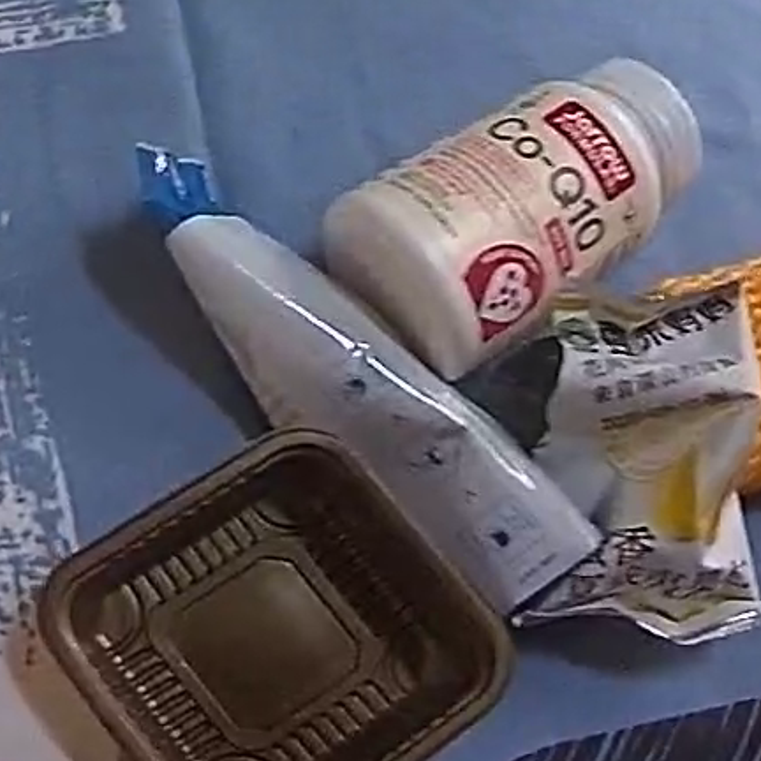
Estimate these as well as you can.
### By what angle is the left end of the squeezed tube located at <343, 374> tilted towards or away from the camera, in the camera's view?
3 degrees away

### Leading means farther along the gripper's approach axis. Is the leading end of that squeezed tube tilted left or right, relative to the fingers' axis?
Left

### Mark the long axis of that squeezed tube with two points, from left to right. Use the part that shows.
<128, 159> and <570, 575>

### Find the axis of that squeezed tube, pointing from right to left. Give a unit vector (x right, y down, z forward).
(-0.72, -0.69, 0.02)

